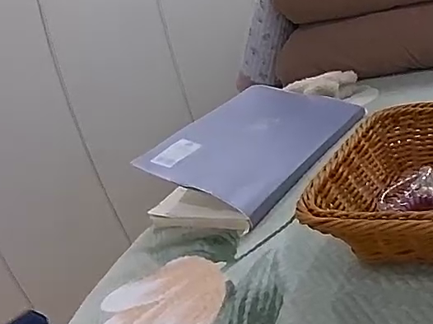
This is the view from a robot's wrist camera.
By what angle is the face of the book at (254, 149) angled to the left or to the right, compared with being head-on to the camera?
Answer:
7 degrees to the left.
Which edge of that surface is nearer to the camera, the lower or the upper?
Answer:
The lower edge.
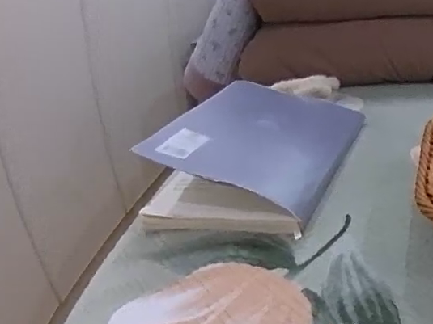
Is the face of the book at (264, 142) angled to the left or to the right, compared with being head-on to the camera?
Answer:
To the right.
